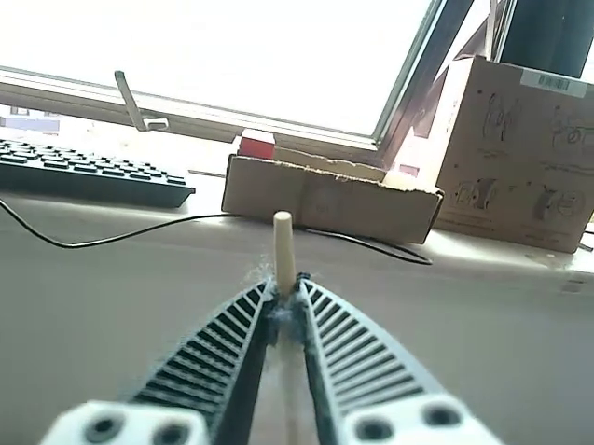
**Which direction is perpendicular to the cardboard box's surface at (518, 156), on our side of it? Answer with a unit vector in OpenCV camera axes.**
(0.03, 0.34, -0.94)

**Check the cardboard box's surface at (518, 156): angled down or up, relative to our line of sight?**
Down

